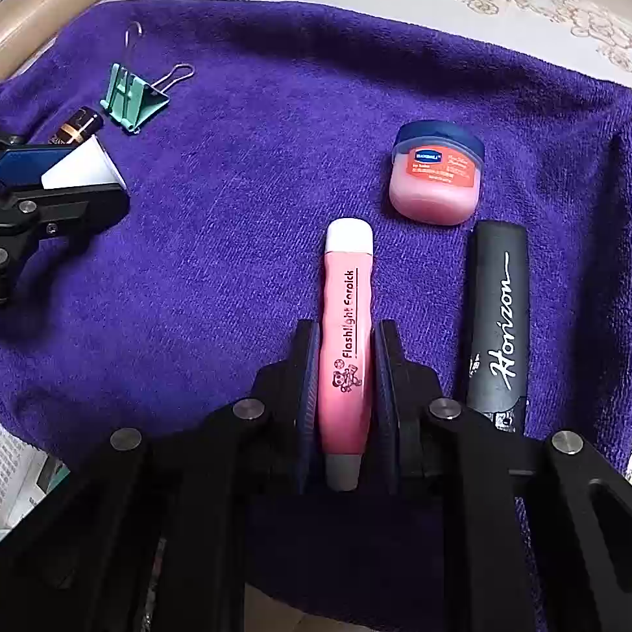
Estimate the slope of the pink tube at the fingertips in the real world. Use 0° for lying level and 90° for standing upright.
1°
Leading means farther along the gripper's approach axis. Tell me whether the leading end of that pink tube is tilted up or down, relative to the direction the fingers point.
up
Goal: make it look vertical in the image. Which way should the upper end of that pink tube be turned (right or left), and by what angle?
turn it left by 1°
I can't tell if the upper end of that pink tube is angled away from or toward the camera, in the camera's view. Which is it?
away
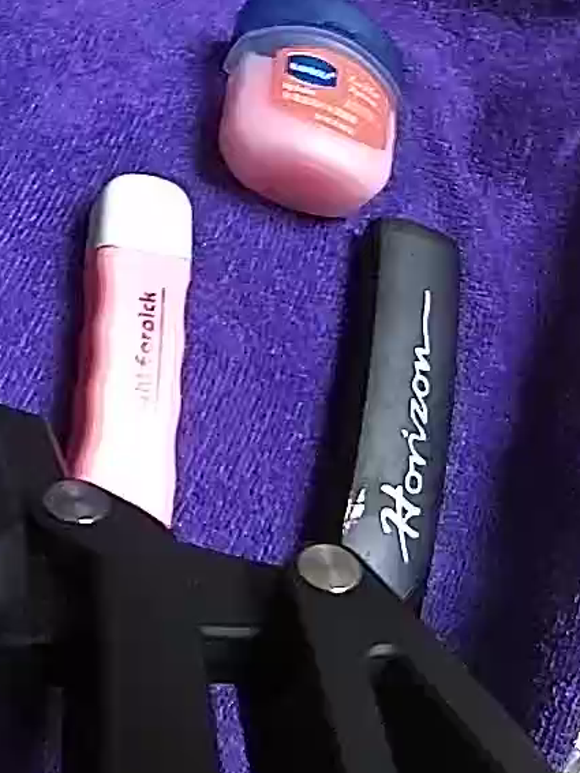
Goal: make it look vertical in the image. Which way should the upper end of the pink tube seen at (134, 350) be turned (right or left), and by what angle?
turn it left by 4°
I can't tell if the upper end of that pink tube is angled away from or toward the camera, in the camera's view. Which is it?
away
